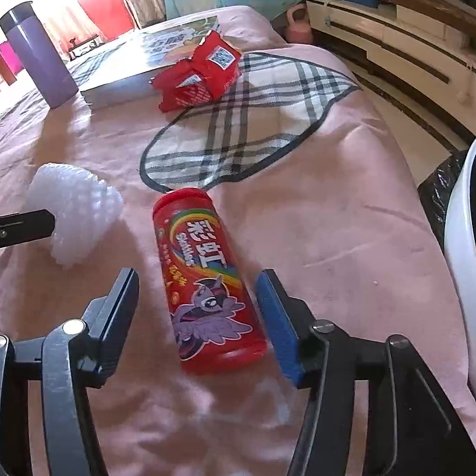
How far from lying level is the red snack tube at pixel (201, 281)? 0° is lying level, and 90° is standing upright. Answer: 4 degrees
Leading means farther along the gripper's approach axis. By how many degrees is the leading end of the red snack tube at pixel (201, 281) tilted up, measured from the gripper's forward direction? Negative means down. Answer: 34
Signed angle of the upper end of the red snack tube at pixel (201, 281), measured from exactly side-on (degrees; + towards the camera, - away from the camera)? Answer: -27
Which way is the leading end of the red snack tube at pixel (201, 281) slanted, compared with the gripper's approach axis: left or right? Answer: Left
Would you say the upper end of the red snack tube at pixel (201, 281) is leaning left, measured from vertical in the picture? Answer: Yes
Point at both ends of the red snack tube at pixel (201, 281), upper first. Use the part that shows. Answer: (175, 190) and (228, 370)
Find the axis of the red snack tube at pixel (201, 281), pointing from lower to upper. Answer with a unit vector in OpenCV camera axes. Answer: (-0.33, -0.80, 0.50)
